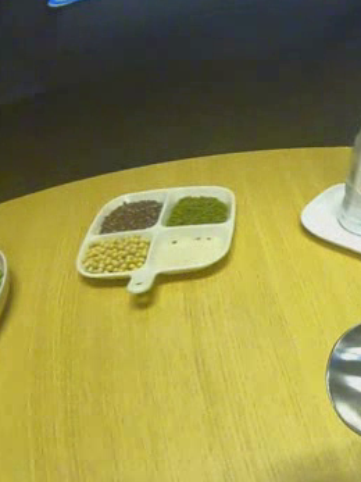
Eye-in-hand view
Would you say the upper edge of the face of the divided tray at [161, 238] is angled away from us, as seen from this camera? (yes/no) yes
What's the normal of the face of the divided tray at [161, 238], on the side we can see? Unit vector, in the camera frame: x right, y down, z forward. x=-0.06, y=-0.79, z=-0.61
